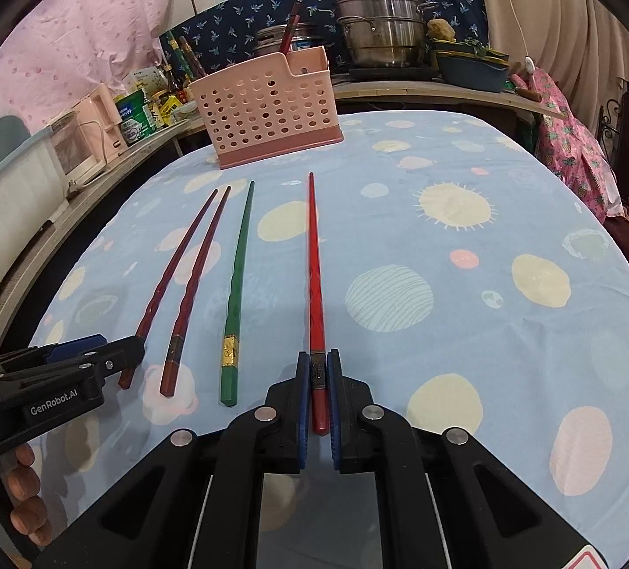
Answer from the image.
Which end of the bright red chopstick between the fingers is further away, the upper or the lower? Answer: The upper end.
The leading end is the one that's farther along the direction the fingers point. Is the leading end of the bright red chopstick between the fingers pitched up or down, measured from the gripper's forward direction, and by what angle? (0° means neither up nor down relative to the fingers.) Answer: Up by 33°.
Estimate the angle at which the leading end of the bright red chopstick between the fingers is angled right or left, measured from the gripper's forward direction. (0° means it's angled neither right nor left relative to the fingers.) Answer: Left by 3°.
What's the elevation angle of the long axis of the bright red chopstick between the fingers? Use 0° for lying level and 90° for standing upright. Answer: 1°.
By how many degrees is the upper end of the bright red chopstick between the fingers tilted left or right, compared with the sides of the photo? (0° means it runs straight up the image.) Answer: Left by 2°.
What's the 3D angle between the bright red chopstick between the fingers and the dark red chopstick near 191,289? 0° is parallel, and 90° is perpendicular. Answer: 2°.
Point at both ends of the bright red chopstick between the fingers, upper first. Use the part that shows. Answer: 311,172 and 321,435
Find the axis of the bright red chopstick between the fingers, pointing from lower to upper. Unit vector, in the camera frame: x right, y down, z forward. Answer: (-0.03, -0.72, 0.69)
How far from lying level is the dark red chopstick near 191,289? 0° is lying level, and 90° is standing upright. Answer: 1°.
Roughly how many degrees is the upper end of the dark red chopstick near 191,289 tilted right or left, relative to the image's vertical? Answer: Right by 17°.
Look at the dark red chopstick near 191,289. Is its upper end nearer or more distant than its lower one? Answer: More distant.
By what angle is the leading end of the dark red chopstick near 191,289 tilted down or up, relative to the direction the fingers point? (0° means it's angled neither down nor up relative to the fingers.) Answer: Up by 33°.
